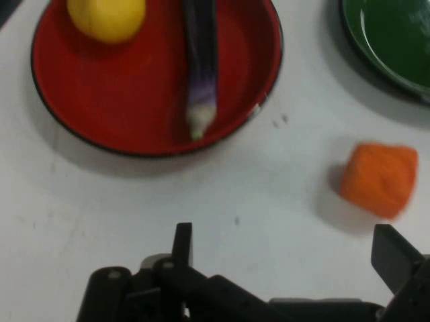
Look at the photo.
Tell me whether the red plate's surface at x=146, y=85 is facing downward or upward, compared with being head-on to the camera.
Up.
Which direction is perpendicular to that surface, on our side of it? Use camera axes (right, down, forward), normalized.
(-0.01, -0.38, -0.93)
